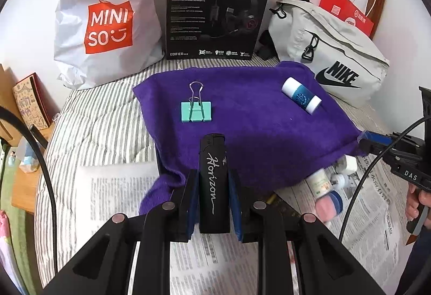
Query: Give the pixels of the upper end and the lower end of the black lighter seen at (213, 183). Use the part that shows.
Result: (212, 133) and (214, 233)
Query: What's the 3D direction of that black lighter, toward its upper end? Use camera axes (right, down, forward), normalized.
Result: (-0.03, -0.88, 0.47)
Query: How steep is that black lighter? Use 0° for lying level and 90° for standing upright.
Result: 3 deg
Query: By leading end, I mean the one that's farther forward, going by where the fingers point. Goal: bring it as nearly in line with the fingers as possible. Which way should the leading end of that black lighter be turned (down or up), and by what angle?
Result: turn it down by 41 deg
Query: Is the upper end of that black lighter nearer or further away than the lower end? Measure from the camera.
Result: further away
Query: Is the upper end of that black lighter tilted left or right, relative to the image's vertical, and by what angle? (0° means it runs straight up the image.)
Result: left by 1 deg
